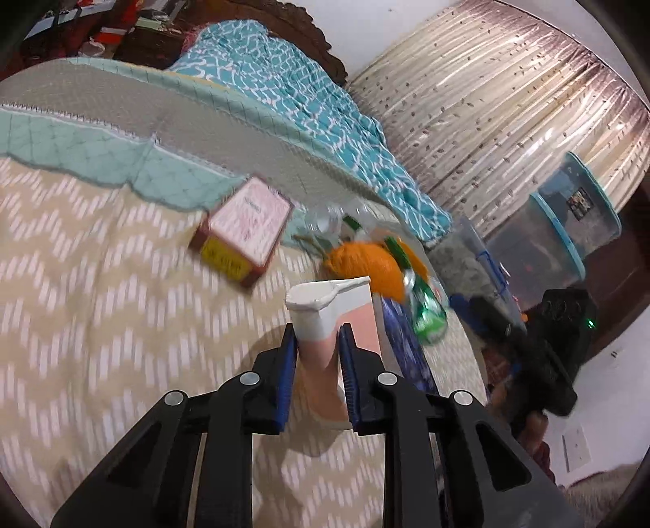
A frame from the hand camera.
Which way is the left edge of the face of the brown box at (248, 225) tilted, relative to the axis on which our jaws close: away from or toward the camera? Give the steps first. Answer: Normal (right, down, forward): [0.68, -0.54, -0.49]
Line between the fingertips: [1.00, 0.01, 0.04]
Result: toward the camera
